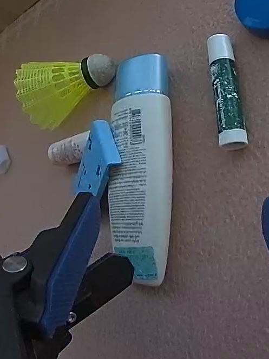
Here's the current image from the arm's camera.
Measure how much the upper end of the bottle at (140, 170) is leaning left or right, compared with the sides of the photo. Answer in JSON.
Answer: {"direction": "right", "degrees": 1}
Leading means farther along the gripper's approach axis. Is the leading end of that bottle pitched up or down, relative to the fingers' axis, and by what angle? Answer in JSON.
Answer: {"direction": "up", "degrees": 57}
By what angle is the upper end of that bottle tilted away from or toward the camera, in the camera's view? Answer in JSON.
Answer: {"direction": "away", "degrees": 9}
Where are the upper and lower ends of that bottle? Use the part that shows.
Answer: (143, 53) and (141, 286)
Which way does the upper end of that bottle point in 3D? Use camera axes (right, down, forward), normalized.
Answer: [0.02, -0.99, 0.11]
